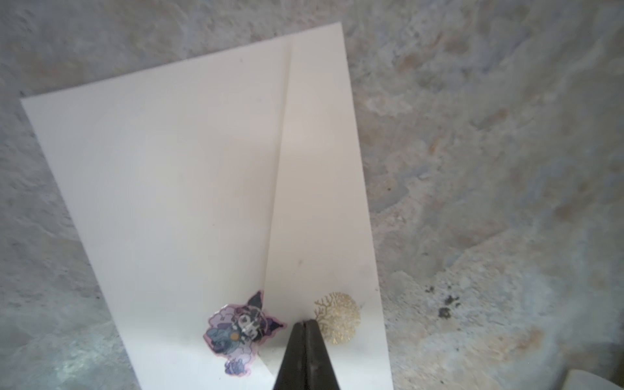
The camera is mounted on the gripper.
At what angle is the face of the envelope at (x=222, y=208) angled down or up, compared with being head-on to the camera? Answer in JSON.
{"direction": "down", "degrees": 11}
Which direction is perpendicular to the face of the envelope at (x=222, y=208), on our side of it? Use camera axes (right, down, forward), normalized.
[0.08, 0.13, -0.99]
